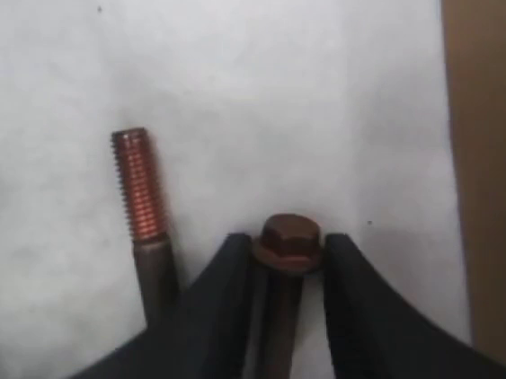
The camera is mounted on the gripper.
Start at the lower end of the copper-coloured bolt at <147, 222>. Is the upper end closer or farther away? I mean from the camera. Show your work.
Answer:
Ends: upper <130, 129>; lower <165, 319>
Axis, lower to upper (right, down, forward): x=-0.15, y=-0.97, z=-0.21
Result: Closer
